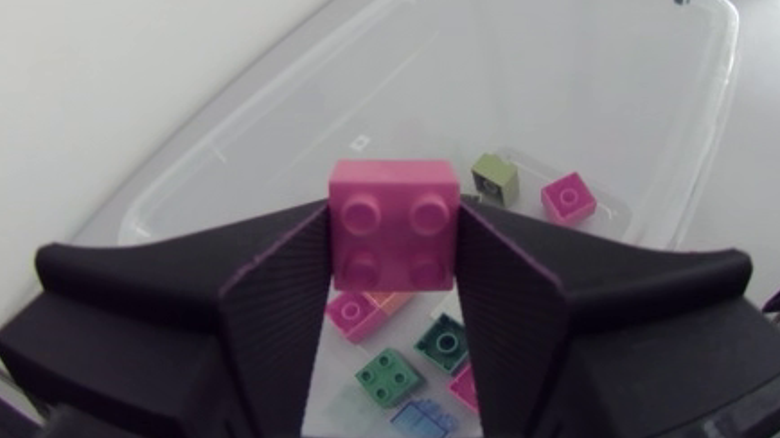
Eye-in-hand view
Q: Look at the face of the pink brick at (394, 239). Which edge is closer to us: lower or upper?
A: Upper.
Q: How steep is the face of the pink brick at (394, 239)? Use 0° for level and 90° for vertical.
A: 56 deg.
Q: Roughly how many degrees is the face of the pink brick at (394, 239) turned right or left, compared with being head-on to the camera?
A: Right by 1 deg.
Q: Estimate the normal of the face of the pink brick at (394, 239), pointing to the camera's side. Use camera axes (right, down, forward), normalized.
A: [0.00, 0.40, -0.92]
